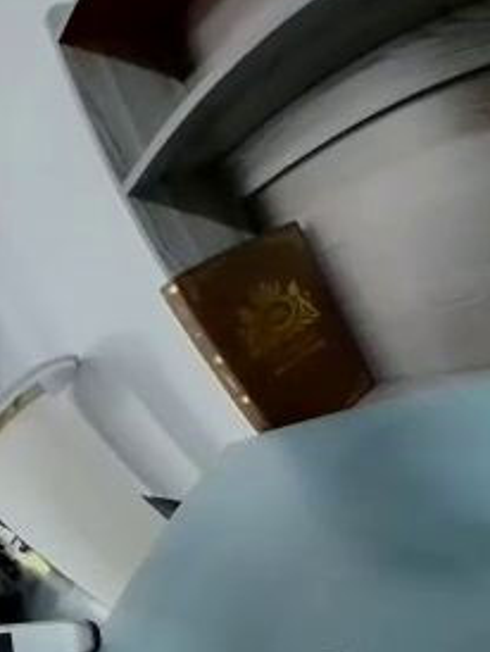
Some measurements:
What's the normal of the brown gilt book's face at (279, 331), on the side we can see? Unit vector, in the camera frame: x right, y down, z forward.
[0.39, -0.17, -0.91]
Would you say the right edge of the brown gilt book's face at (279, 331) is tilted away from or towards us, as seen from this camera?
Away.
